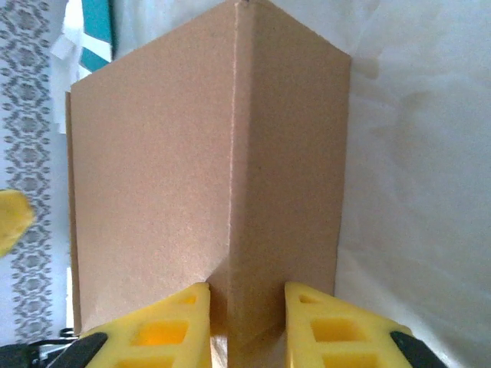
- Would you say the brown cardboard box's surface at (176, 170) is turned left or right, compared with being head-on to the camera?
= left
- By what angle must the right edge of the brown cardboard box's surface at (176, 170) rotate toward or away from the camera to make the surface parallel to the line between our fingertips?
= turn it 46° away from the camera
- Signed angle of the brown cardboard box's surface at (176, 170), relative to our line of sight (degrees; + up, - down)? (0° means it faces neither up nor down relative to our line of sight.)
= -3
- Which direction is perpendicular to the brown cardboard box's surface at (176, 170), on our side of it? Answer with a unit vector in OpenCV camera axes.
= [-0.71, 0.06, -0.70]
